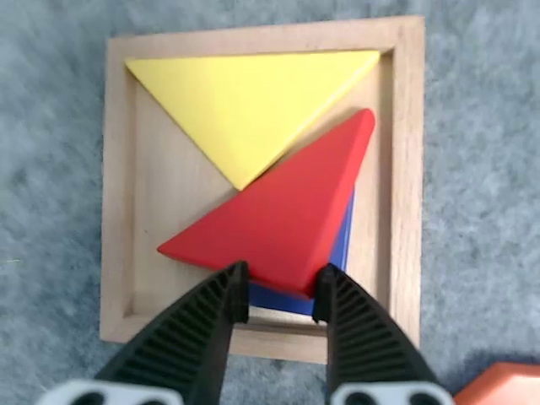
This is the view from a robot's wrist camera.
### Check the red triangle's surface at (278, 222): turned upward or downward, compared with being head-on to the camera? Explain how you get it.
Normal (right, down, forward): [-0.43, -0.40, -0.81]
Result: up

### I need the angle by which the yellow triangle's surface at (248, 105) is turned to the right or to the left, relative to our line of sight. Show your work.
Normal (right, down, forward): [-0.21, -0.01, -0.98]
Result: left by 16 degrees

